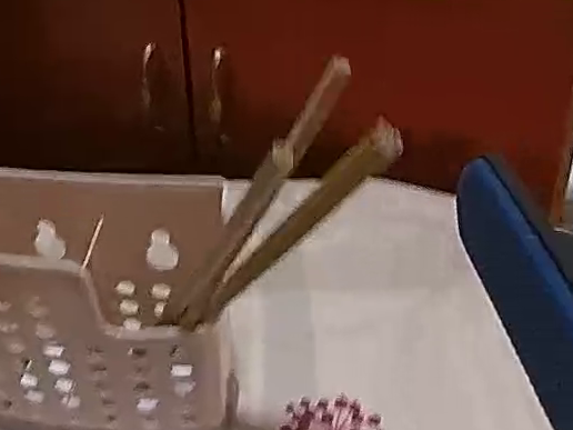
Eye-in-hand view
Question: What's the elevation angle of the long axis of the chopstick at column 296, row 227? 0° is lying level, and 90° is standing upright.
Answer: 56 degrees

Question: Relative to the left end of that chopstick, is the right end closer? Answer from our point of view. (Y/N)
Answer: Y

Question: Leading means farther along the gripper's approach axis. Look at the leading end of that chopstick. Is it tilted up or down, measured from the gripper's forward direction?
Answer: down

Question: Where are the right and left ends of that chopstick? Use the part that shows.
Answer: column 393, row 128 and column 194, row 320

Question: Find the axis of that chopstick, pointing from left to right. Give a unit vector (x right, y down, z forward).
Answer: x=0.49, y=-0.50, z=-0.71

